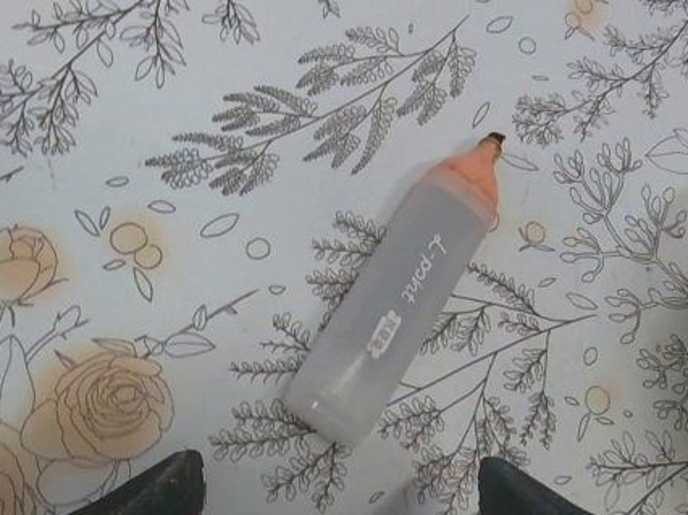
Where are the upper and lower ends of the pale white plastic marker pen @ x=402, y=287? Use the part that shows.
x=493, y=130 and x=319, y=432
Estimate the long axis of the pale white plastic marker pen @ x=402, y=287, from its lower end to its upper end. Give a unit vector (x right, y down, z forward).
x=0.49, y=-0.79, z=0.37
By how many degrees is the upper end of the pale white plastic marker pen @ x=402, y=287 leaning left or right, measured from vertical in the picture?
right by 30°
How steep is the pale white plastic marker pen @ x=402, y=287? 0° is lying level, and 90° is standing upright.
4°
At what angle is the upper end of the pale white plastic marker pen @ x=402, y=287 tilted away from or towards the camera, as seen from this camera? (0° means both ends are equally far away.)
away from the camera by 24°
